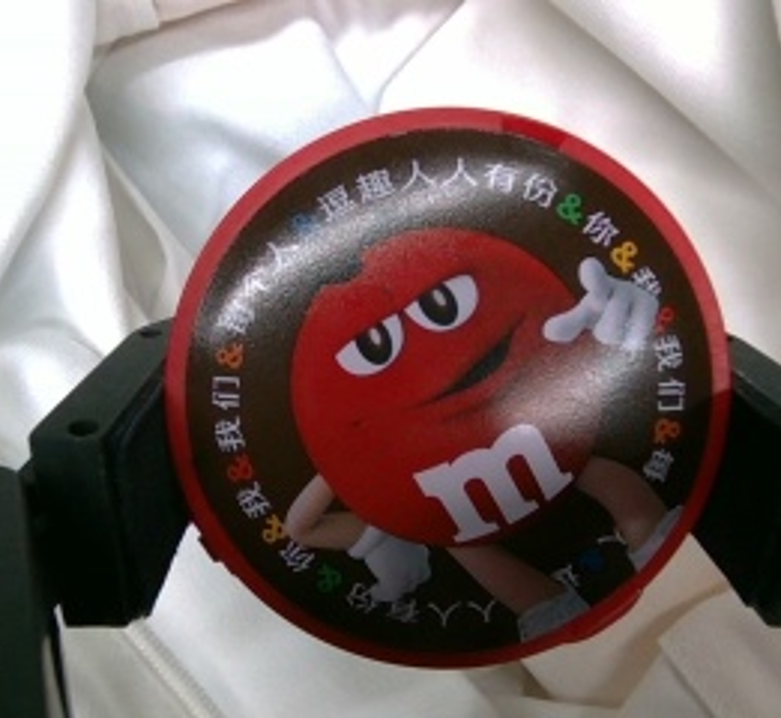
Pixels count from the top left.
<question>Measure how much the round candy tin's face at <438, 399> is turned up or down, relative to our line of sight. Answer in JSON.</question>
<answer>{"direction": "down", "degrees": 9}</answer>
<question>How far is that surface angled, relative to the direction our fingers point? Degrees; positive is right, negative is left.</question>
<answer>0</answer>
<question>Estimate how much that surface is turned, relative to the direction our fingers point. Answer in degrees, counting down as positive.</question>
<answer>-12</answer>
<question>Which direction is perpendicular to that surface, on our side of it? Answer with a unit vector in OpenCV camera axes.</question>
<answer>[0.01, 0.10, -1.00]</answer>
